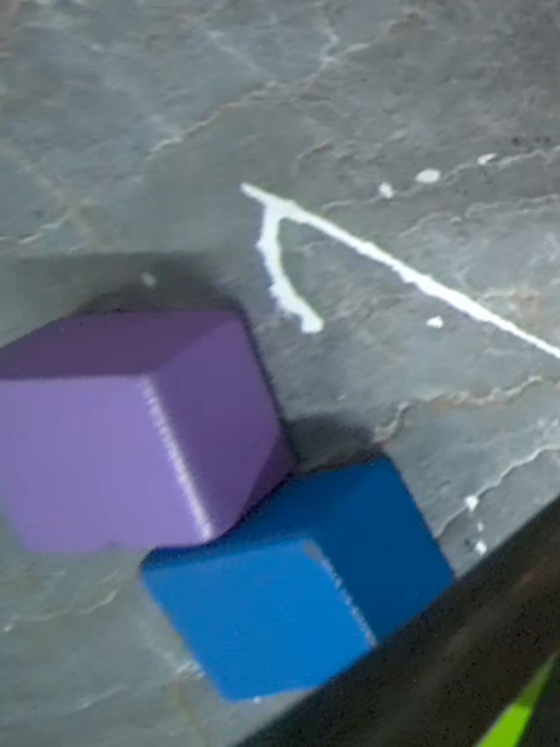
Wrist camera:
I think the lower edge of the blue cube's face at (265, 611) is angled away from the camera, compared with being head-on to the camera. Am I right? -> yes
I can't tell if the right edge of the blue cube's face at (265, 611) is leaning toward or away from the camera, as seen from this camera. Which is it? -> toward the camera
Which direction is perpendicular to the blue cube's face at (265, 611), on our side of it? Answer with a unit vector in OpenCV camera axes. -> (-0.59, 0.55, -0.59)
